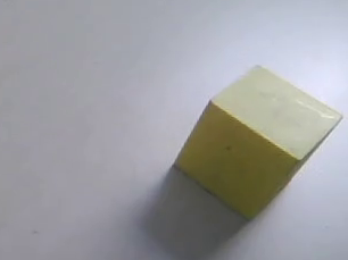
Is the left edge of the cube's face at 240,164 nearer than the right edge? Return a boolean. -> False
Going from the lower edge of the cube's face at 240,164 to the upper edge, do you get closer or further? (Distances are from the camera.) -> Closer.
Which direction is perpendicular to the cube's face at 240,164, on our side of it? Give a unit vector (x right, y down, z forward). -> x=-0.59, y=0.47, z=-0.66
